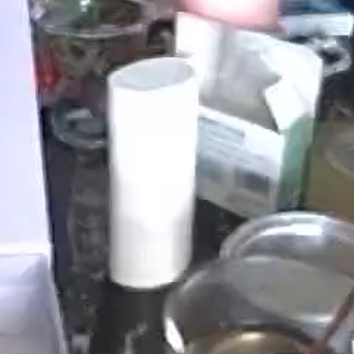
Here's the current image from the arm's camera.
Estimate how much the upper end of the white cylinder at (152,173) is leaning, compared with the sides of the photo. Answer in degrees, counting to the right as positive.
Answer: 1
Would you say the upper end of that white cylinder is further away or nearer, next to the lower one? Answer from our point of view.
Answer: nearer
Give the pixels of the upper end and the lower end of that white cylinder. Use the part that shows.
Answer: (153,55) and (150,290)
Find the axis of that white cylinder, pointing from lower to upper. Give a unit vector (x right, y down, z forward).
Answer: (0.02, -0.87, -0.49)
